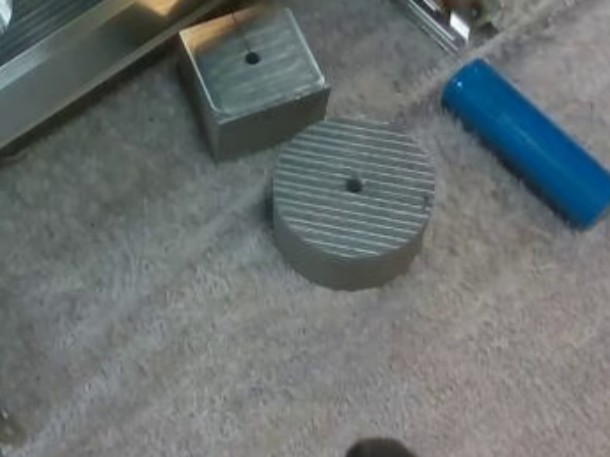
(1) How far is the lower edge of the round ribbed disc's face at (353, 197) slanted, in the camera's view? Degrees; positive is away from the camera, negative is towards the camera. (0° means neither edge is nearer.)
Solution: -25
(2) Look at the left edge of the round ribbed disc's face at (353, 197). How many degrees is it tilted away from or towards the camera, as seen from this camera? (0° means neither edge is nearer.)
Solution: 5° towards.
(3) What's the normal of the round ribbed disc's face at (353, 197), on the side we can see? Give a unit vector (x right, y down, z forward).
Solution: (0.04, -0.40, -0.92)
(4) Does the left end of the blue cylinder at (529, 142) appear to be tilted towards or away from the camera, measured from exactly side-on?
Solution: Away.
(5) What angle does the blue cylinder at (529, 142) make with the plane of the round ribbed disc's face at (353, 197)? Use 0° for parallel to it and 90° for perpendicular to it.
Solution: 0°.
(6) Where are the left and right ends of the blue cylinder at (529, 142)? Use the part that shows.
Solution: (455, 73) and (606, 214)
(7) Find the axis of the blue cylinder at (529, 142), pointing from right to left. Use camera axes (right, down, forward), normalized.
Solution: (-0.63, -0.72, 0.29)
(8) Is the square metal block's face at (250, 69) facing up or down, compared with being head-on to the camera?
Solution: Up.
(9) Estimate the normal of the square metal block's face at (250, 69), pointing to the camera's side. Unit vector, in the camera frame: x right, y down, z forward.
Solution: (0.03, -0.39, -0.92)
